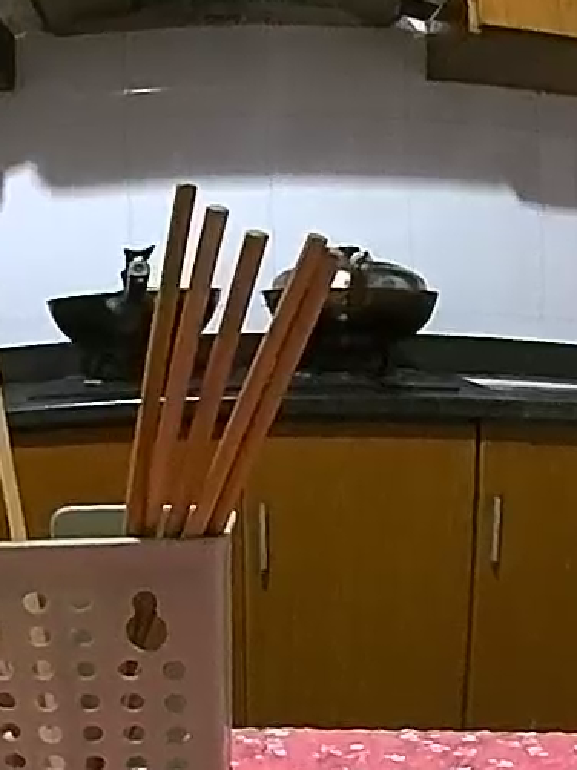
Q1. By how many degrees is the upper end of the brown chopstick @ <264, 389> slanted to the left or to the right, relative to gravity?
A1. 22 degrees right

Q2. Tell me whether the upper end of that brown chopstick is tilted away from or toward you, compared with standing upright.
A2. toward

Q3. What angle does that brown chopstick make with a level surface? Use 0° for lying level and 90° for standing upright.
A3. 61 degrees

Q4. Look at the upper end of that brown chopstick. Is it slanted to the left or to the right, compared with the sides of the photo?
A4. right

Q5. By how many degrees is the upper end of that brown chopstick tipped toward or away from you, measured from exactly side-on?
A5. 22 degrees toward

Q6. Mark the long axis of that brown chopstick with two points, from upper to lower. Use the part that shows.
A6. <329, 239> and <201, 542>

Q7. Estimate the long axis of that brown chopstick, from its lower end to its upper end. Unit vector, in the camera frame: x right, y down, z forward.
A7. (0.37, -0.86, -0.36)

